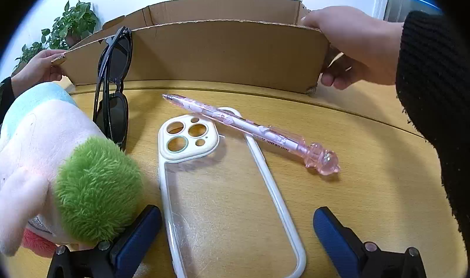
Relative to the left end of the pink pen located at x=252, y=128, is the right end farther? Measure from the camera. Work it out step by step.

Ends: right x=341, y=167; left x=162, y=95
Axis, left to right (right, down, forward): (0.88, 0.38, -0.30)
Result: No.

